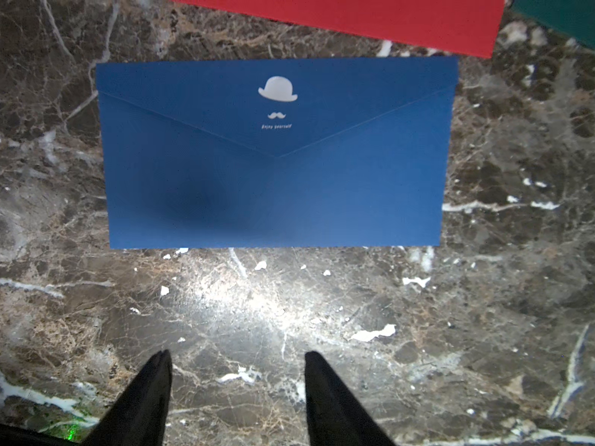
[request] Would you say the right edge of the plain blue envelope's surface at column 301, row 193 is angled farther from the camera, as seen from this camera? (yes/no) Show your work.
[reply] Normal (right, down, forward): [0.23, 0.18, -0.96]
Result: Yes.
